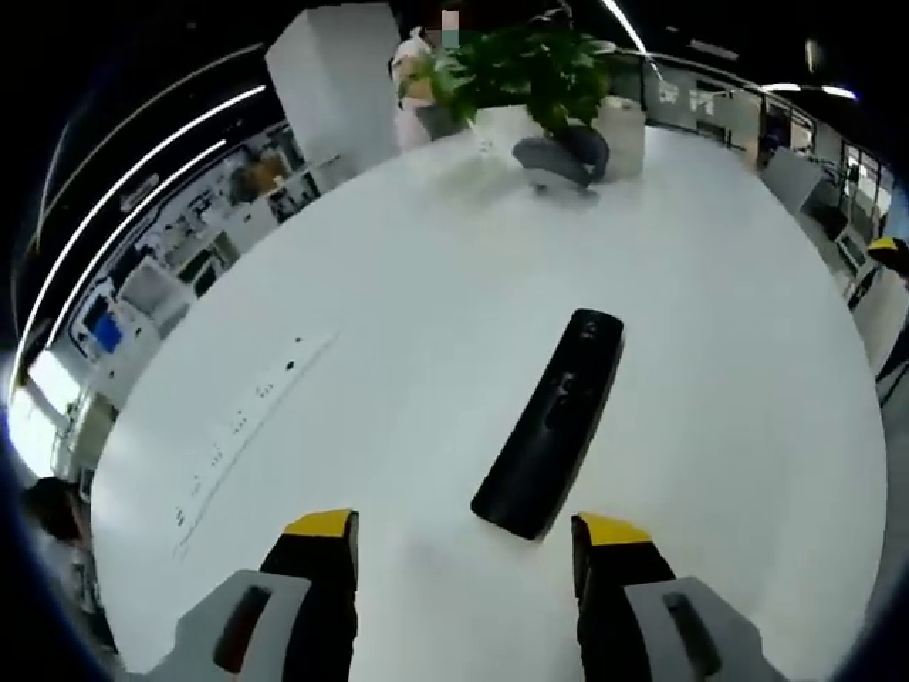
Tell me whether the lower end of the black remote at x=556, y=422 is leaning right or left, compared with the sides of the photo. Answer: left
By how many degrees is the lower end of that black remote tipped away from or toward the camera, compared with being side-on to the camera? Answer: toward by 27 degrees
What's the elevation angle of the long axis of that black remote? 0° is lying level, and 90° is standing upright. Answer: 2 degrees
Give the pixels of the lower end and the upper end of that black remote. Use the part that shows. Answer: x=502, y=528 and x=601, y=311
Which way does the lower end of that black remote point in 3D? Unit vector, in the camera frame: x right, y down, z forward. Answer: (-0.52, 0.73, -0.44)
